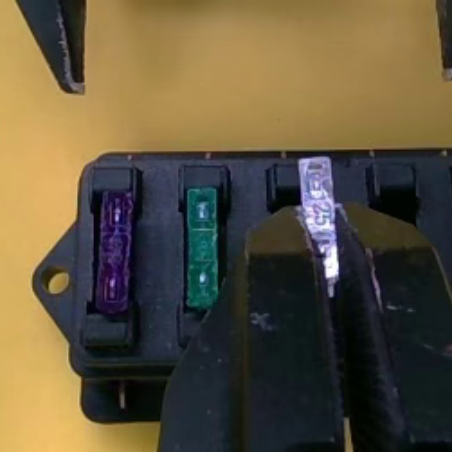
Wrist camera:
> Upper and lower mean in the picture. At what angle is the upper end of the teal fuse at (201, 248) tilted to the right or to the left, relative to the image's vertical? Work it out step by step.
Ends: upper (201, 188); lower (201, 308)
Result: 0°
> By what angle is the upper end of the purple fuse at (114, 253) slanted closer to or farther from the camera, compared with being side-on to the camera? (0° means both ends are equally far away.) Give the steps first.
Ends: upper (118, 193); lower (110, 314)
Axis, lower to upper (right, down, forward): (0.00, -0.95, 0.31)
Result: farther by 16°
